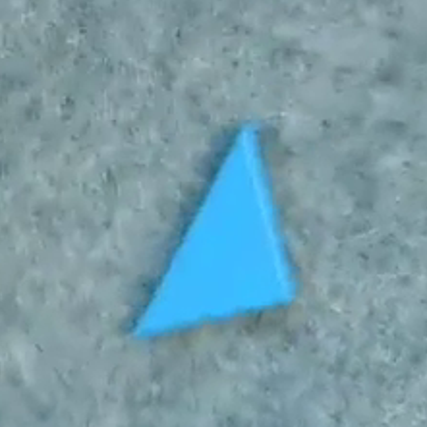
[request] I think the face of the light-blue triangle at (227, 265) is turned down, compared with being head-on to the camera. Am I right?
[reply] yes
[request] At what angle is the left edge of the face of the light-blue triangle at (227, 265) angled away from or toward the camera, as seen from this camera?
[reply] 15° away from the camera
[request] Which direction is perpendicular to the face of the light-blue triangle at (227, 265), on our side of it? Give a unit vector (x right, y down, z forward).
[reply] [-0.27, 0.13, -0.95]
